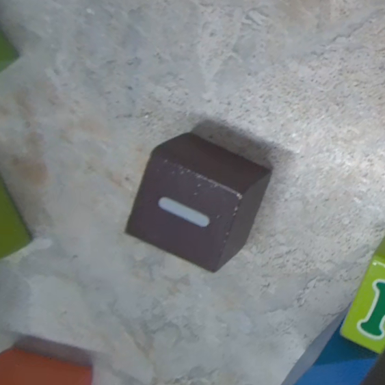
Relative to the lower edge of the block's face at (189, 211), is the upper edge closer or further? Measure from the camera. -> closer
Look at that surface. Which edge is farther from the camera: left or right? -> the left edge
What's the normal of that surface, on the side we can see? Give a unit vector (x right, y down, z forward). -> [-0.61, 0.36, -0.71]
